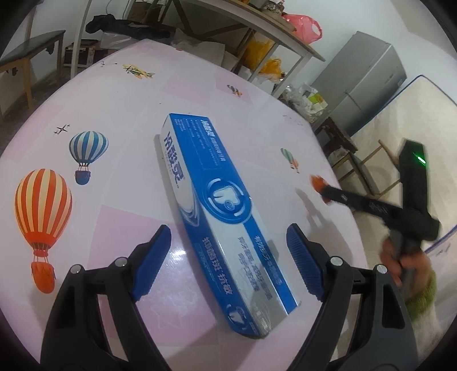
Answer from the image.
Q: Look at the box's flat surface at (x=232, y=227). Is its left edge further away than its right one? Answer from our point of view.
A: no
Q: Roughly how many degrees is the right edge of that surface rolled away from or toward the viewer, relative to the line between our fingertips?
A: away from the viewer by 24 deg
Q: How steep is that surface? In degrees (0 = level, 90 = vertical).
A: 4 deg
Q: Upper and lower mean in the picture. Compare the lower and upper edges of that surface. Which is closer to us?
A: the lower edge
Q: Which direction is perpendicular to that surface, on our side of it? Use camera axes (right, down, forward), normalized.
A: (0.42, -0.55, -0.72)
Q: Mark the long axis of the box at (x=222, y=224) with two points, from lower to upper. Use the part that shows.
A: (x=271, y=333) and (x=180, y=110)
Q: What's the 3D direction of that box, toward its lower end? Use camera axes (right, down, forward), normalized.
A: (0.37, 0.83, -0.41)
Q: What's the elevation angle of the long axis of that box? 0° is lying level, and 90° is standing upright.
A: 0 deg
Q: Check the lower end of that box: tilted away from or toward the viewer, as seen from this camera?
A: toward the viewer
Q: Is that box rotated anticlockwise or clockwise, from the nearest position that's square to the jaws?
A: anticlockwise
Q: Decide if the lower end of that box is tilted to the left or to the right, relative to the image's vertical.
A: to the right
